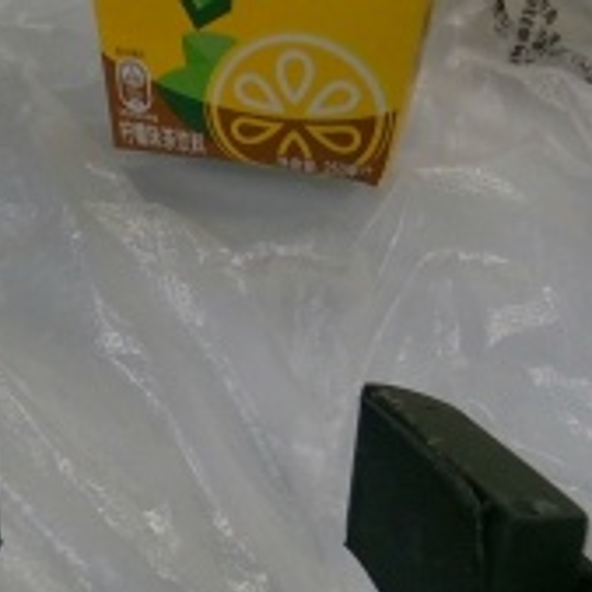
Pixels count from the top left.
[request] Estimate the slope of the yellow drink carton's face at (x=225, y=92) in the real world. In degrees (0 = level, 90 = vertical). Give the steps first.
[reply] Normal (right, down, forward): x=-0.22, y=0.62, z=-0.75
Up: x=-0.01, y=-0.57, z=-0.82
Result: 74°
